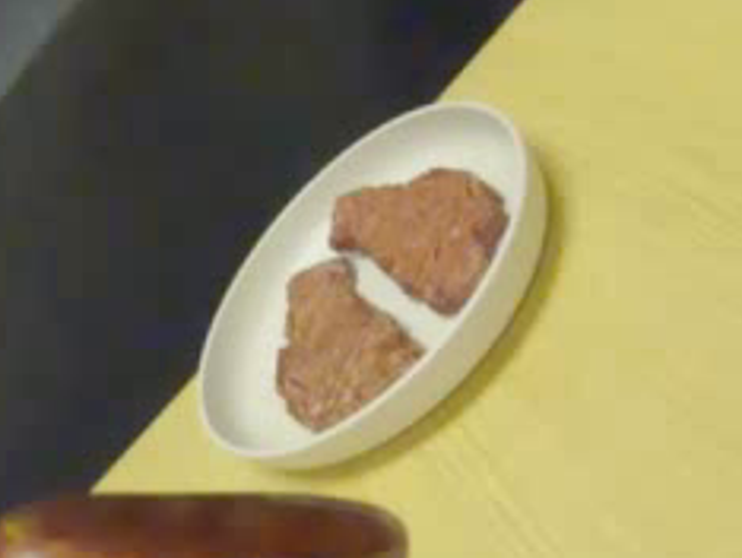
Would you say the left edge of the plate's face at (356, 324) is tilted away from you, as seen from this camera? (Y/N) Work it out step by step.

Normal (right, down, forward): x=-0.63, y=-0.58, z=-0.52
Result: Y

